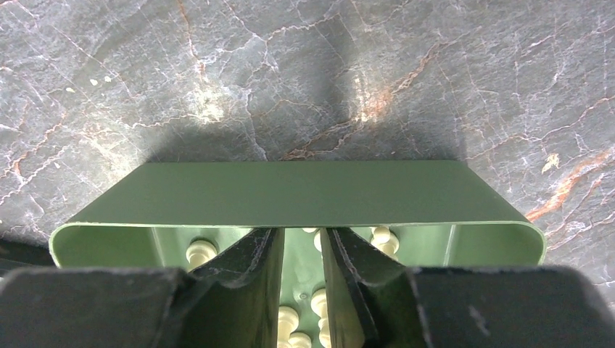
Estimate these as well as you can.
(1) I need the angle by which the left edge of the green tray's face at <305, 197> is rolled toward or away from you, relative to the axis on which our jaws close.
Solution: 1 degree away
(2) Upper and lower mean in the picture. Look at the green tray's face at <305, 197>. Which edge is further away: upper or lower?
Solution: Upper
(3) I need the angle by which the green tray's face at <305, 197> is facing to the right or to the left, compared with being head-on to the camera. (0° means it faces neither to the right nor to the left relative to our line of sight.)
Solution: 3 degrees left
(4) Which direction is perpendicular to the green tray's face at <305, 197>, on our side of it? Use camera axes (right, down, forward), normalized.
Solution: [-0.02, -0.91, -0.40]
